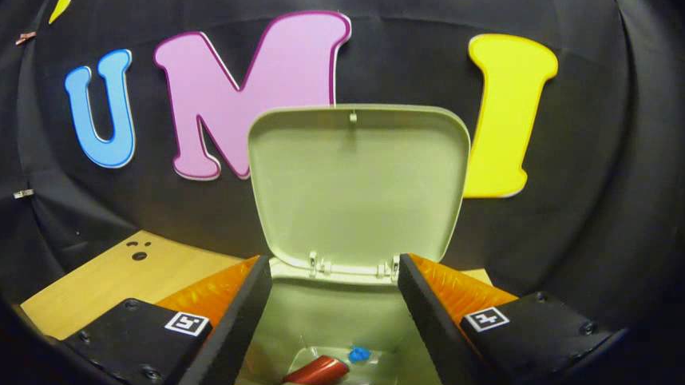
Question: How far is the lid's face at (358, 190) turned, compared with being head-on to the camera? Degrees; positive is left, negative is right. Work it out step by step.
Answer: Normal (right, down, forward): [-0.14, 0.45, -0.88]
Result: 5

